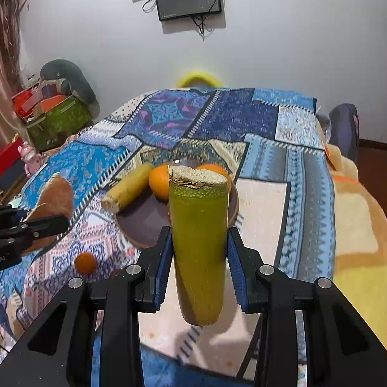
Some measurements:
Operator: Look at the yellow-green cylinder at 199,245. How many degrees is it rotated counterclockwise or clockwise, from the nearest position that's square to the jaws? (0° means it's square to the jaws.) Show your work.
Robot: Ends: upper 196,164; lower 202,325
Axis, lower to upper (right, down, forward): x=-0.04, y=-0.98, z=-0.20
Fingers: x=0.02, y=-0.29, z=0.96
Result: 2° counterclockwise
